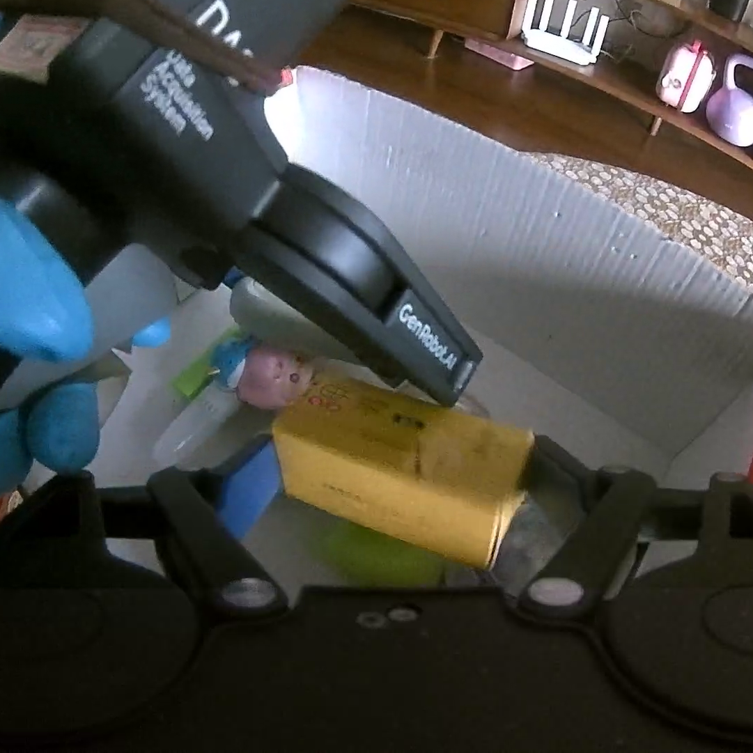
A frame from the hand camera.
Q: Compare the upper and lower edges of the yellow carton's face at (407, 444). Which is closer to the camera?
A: Lower
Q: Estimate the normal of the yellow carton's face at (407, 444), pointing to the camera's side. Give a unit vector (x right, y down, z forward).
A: (-0.02, -0.73, -0.69)
